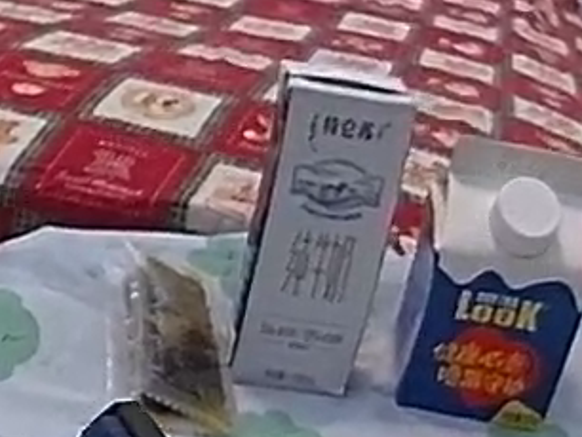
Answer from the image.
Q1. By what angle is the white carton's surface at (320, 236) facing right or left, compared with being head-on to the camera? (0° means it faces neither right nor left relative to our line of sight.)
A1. 8 degrees right

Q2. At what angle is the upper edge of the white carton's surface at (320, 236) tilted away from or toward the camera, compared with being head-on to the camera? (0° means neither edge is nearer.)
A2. 22 degrees toward

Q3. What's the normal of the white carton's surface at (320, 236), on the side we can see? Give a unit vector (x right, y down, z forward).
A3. [0.10, 0.36, -0.93]

